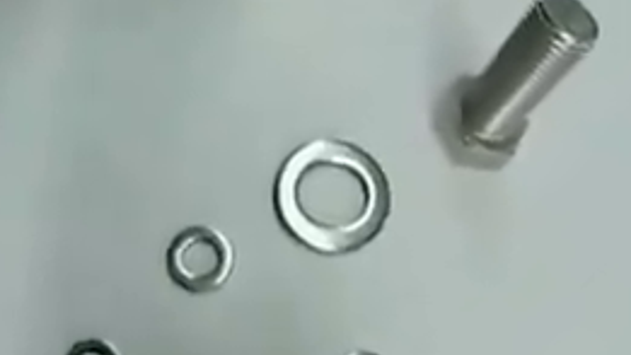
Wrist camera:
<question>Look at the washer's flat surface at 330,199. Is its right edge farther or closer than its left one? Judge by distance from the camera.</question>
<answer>farther</answer>
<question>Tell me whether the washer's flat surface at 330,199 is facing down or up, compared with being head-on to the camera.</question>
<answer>up</answer>
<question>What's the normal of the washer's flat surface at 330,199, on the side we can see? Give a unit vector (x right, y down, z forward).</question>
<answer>(0.14, -0.37, -0.92)</answer>
